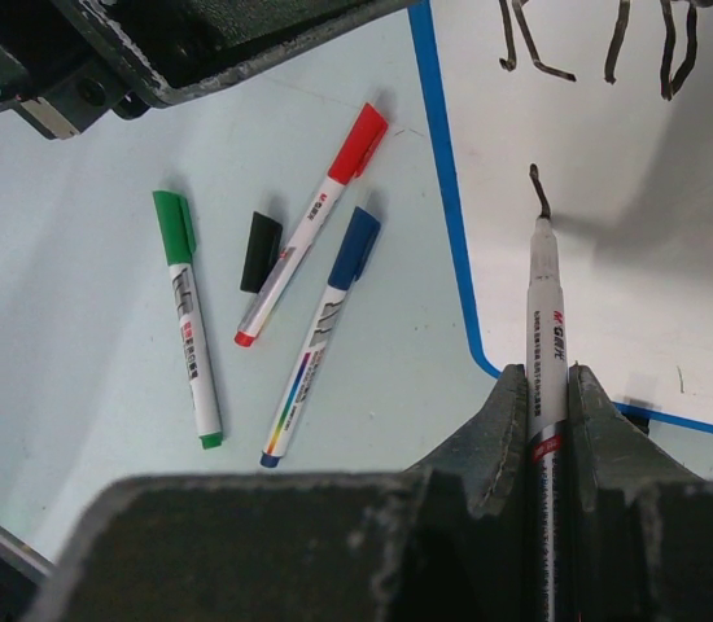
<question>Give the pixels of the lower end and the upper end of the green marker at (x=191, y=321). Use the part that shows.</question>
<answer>(x=212, y=447) and (x=169, y=190)</answer>
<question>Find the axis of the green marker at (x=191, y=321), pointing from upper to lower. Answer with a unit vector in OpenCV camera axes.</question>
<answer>[0.17, 0.98, -0.13]</answer>
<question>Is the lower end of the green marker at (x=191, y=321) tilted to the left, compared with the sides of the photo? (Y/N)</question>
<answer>N</answer>
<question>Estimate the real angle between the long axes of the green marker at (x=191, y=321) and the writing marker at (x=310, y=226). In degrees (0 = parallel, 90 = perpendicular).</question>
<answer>46°</answer>
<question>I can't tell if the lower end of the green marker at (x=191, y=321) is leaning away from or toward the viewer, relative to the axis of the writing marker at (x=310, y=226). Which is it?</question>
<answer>toward the viewer</answer>
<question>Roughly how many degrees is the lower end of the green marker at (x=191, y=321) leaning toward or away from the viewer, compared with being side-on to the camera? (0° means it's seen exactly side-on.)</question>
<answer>9° toward the viewer</answer>
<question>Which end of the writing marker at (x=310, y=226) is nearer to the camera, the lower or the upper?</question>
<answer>the upper end</answer>
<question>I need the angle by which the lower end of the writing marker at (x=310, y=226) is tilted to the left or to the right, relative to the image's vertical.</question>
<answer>31° to the left</answer>
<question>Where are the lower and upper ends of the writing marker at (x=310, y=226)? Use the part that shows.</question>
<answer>(x=238, y=344) and (x=379, y=111)</answer>
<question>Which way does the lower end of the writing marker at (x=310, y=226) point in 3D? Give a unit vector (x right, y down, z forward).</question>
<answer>[-0.49, 0.83, 0.25]</answer>
